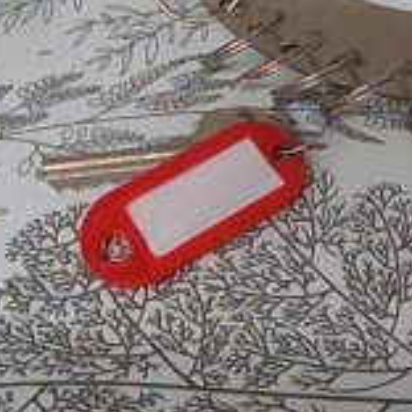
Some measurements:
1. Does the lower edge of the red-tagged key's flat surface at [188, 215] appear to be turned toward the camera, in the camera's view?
Yep
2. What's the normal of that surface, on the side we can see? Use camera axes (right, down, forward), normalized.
x=-0.07, y=-0.50, z=-0.86
